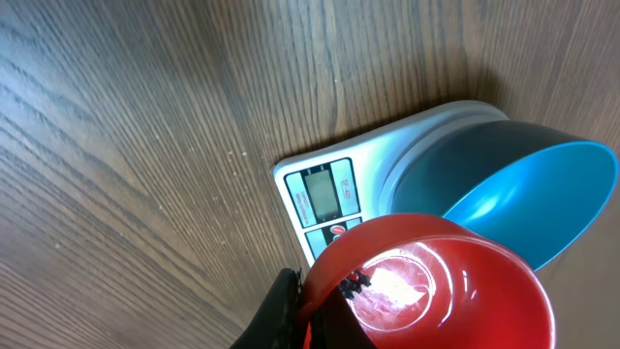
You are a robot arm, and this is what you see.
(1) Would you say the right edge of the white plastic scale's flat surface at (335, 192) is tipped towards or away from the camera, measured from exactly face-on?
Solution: away
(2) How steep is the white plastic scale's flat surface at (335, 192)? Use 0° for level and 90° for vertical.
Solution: 6°
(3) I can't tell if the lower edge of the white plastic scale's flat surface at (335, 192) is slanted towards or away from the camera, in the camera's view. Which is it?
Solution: away
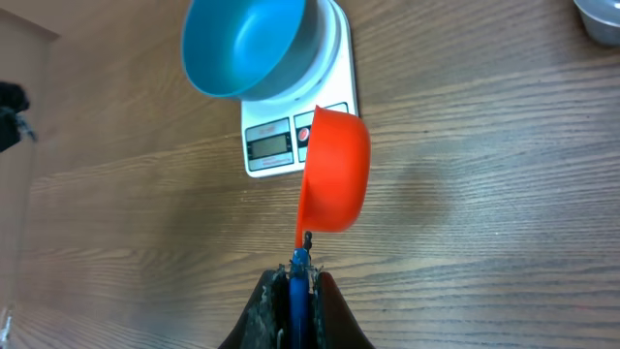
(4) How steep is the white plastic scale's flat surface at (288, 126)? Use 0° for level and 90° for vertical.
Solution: 7°
